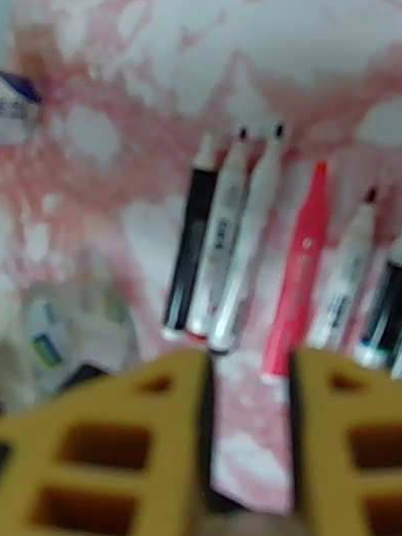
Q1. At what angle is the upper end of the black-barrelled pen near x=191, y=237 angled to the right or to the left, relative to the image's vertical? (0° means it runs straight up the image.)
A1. Right by 11°

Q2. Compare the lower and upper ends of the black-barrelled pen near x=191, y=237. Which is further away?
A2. Lower

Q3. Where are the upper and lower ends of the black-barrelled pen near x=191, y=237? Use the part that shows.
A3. x=212, y=134 and x=171, y=338

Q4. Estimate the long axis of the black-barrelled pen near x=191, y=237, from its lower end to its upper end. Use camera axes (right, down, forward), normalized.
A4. [0.19, -0.95, -0.25]

